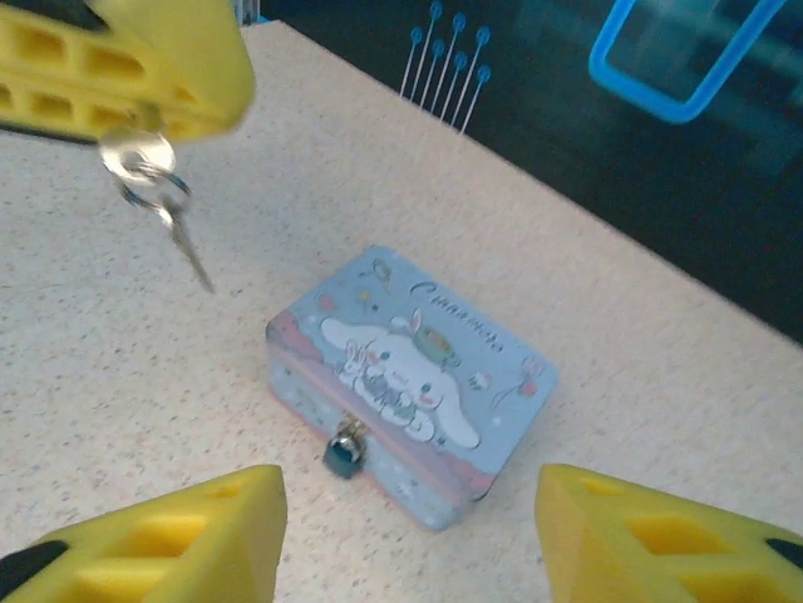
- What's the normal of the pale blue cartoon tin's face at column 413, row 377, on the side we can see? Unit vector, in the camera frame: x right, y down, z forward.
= x=0.22, y=-0.63, z=-0.75
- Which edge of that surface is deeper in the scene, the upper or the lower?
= The upper edge.
